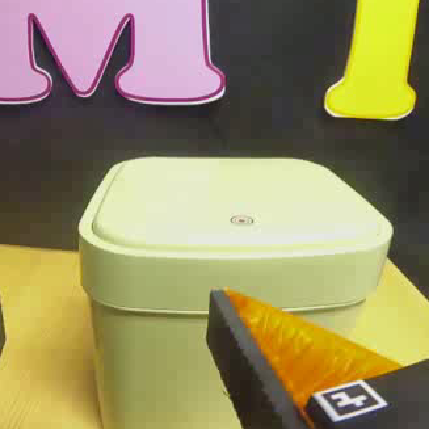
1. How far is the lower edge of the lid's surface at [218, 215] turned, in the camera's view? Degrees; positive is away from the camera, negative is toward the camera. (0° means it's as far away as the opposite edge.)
-65
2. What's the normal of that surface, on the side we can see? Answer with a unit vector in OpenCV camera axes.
x=0.06, y=-0.91, z=-0.41
